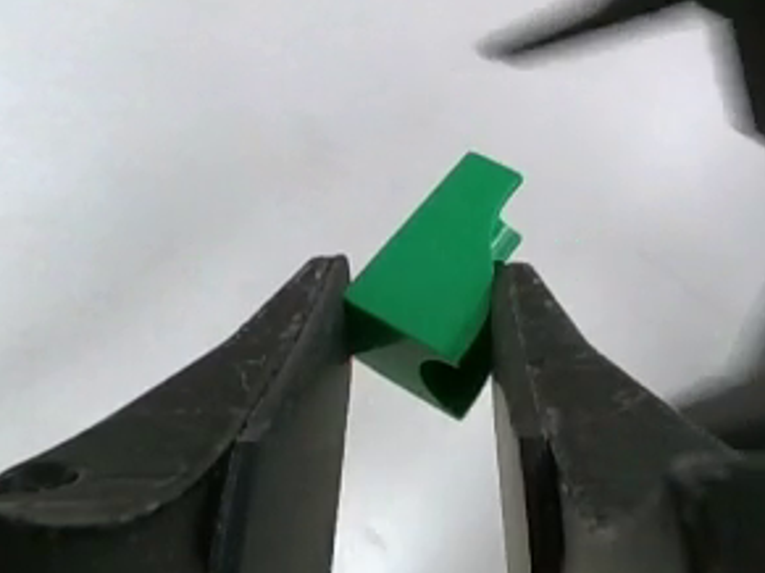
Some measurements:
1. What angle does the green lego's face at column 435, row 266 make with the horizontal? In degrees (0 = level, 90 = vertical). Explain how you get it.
Normal (right, down, forward): x=-0.03, y=-0.53, z=-0.85
Up: x=0.55, y=-0.25, z=-0.80
Result: 37 degrees
